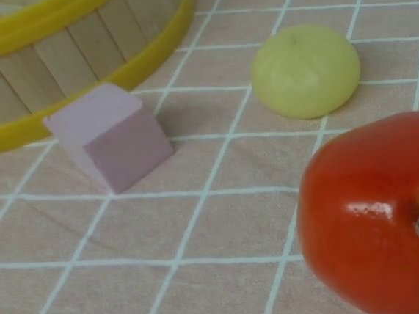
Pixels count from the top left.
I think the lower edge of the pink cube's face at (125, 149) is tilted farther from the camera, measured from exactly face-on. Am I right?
yep
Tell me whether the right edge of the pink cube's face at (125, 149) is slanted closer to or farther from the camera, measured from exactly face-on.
farther
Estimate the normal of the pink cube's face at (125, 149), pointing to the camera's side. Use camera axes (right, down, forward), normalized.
x=0.59, y=0.40, z=-0.70
